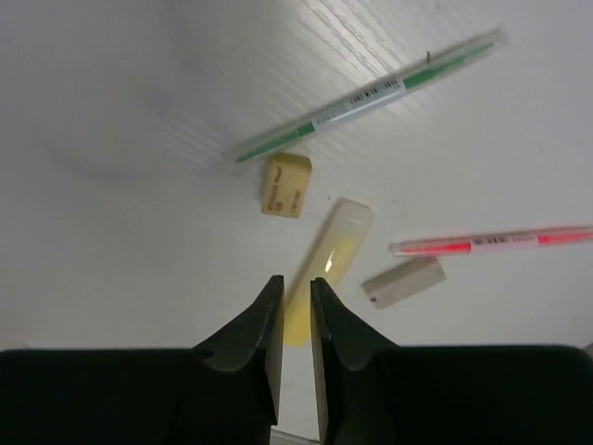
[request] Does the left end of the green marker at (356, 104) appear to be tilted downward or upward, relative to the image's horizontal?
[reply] Down
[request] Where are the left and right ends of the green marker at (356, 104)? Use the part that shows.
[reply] (233, 162) and (505, 35)
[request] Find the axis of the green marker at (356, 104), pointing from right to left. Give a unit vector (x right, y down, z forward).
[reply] [-0.91, 0.39, 0.15]
